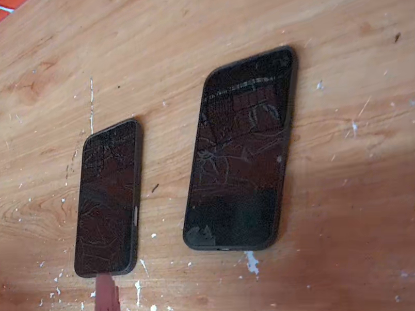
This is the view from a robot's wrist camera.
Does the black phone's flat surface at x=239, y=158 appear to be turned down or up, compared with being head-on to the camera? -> up
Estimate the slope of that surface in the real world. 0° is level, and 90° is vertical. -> 2 deg
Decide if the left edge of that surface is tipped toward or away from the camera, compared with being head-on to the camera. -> away from the camera
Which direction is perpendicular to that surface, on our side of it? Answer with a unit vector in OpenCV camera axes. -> (-0.41, -0.44, -0.80)
